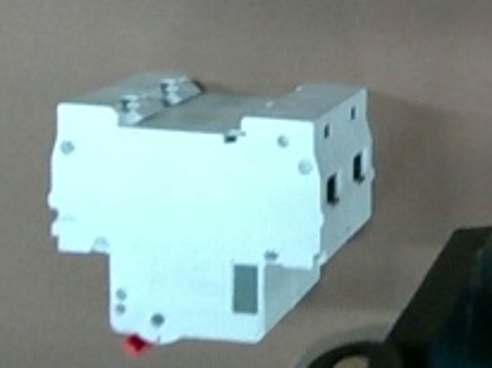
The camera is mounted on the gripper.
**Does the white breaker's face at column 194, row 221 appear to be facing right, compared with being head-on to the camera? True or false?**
false

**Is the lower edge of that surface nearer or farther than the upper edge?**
farther

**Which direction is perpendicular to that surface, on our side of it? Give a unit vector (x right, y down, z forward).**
[-0.47, 0.34, -0.82]

